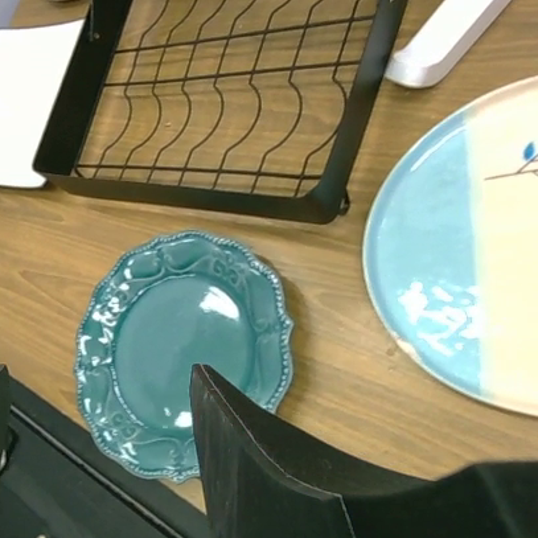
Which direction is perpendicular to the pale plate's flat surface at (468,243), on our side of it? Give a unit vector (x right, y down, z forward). (-0.40, -0.31, -0.86)
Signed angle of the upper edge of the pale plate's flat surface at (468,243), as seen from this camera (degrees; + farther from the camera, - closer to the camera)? 20
